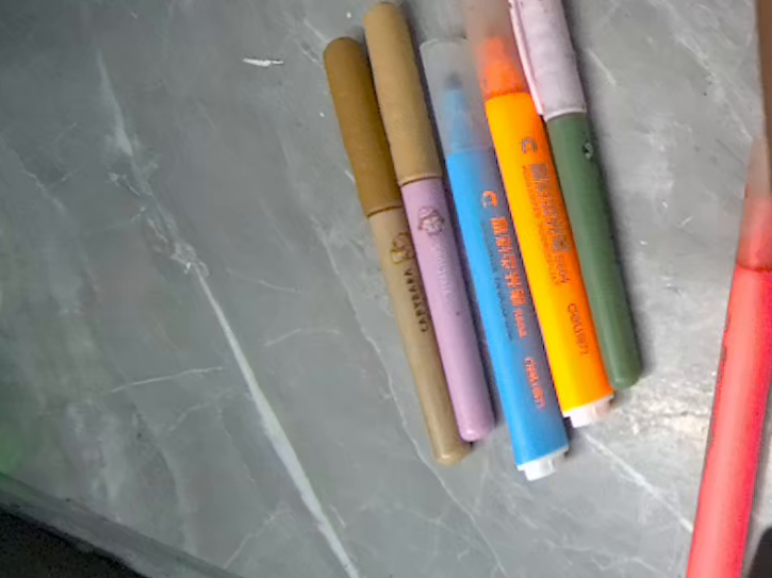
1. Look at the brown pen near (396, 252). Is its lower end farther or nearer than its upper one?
nearer
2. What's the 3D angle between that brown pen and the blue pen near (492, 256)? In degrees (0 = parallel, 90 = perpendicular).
2 degrees
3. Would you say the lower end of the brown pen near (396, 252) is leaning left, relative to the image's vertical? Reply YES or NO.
NO
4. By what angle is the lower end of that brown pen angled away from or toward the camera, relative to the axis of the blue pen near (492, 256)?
1 degree toward the camera
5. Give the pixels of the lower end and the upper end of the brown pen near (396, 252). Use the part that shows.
(452, 464) and (339, 38)
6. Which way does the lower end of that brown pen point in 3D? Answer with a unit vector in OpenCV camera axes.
x=0.27, y=0.95, z=-0.13
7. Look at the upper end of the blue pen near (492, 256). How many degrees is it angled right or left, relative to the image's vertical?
14 degrees left
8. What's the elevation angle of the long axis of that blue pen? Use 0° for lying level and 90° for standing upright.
0 degrees
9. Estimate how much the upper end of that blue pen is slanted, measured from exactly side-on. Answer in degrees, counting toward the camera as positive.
-7
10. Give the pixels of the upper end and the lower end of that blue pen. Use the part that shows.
(440, 38) and (546, 475)
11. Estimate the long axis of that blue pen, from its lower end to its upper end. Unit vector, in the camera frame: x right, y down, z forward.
x=-0.24, y=-0.96, z=0.11
